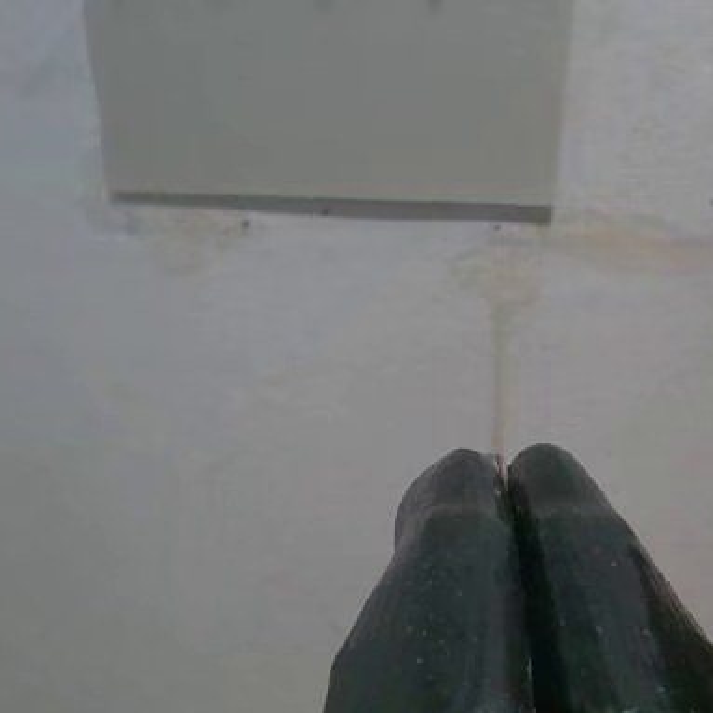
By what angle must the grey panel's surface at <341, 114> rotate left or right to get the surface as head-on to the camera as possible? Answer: Turn it right by 13°
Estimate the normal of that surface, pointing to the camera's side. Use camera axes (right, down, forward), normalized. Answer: x=-0.21, y=0.31, z=-0.93
